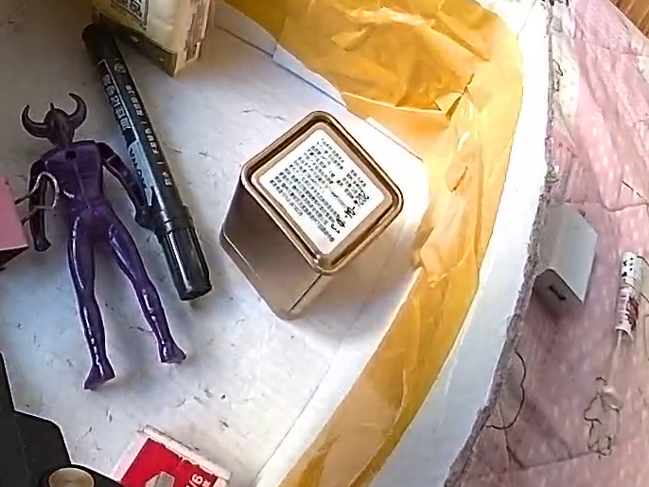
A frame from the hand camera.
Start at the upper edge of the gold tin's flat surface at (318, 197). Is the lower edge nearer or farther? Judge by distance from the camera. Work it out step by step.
Normal (right, down, forward): [0.29, -0.39, -0.88]
Result: Nearer
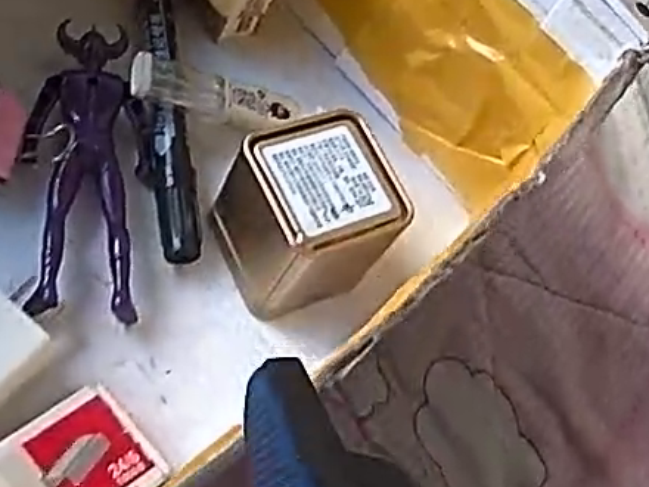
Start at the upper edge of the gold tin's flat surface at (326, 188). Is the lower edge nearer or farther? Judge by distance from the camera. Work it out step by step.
Normal (right, down, forward): [0.33, -0.45, -0.83]
Result: Nearer
